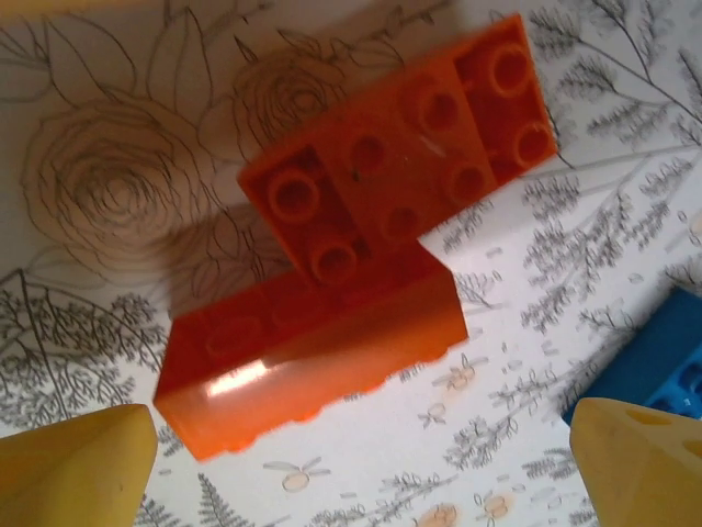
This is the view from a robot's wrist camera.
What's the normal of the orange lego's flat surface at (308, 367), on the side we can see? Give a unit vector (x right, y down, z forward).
x=0.25, y=0.39, z=-0.89
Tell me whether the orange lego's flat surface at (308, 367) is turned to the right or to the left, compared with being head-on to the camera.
right
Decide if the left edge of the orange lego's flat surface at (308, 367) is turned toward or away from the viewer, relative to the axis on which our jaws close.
toward
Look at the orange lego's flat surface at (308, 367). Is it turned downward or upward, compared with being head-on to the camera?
down
